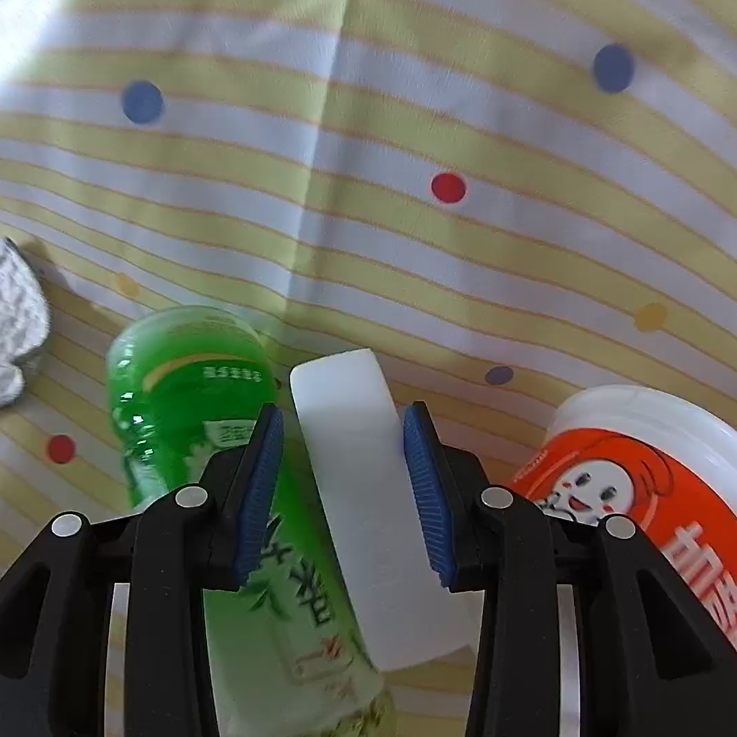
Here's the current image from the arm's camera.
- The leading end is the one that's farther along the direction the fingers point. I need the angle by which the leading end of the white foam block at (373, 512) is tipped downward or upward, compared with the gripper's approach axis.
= 41 degrees up
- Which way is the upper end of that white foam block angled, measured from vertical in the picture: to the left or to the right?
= left
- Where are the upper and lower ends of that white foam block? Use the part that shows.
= (328, 356) and (419, 663)
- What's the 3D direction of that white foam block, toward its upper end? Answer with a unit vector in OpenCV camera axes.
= (-0.28, -0.87, 0.41)
